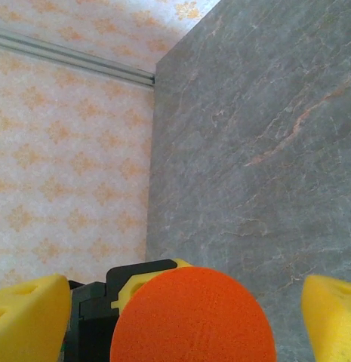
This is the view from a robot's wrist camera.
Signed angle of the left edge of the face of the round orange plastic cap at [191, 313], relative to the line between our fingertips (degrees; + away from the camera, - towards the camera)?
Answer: -5
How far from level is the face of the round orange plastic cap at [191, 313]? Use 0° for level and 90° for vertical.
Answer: 67 deg
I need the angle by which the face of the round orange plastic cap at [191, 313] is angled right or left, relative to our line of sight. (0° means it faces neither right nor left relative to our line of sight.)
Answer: 6 deg right
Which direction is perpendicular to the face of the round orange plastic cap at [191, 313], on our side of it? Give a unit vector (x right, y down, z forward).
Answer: x=0.06, y=-0.53, z=-0.85
